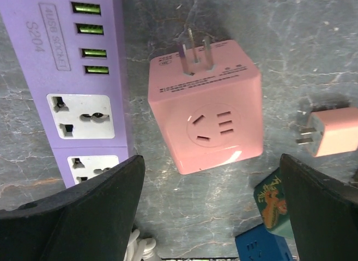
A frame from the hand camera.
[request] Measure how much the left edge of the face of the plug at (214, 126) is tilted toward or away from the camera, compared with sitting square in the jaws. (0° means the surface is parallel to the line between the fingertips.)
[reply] toward the camera by 12 degrees
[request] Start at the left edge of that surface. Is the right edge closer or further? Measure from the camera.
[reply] further
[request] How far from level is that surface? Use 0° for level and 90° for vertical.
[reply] 2 degrees
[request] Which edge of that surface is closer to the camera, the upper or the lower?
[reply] the upper edge
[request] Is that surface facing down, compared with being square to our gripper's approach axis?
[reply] no
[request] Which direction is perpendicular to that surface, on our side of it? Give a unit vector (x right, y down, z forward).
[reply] x=0.09, y=0.59, z=-0.80
